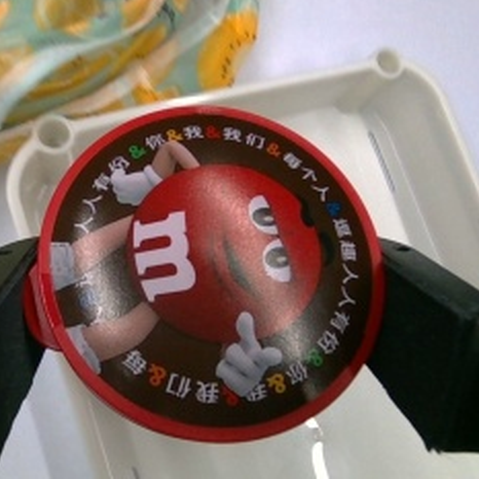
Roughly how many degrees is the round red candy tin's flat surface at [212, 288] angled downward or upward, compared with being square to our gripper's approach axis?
Up by 33°.

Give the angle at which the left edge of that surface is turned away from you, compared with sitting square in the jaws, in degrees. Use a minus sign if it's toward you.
-4

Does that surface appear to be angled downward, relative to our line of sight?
No.

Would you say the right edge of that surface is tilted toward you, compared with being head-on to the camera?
No.

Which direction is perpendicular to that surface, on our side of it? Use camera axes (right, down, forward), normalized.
(0.25, -0.26, -0.93)

